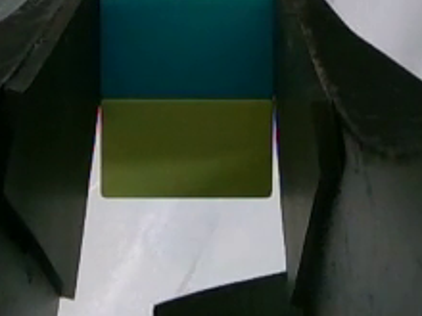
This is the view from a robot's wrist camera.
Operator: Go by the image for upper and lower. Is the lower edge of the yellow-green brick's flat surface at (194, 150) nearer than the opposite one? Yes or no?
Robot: no
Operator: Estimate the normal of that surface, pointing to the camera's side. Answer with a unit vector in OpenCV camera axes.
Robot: (0.01, 0.50, -0.87)
